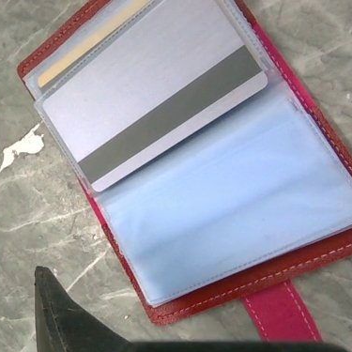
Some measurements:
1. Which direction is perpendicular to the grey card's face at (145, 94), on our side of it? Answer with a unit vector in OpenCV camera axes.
x=-0.14, y=0.07, z=-0.99
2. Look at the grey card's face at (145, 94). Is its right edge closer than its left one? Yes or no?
Yes
